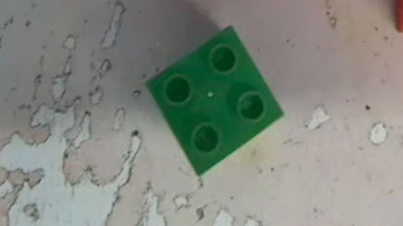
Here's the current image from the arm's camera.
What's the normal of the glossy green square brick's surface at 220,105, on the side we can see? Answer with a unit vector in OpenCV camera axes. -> (-0.04, 0.02, -1.00)
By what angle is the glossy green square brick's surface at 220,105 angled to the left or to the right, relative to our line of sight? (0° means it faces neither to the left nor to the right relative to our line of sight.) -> 1 degree left
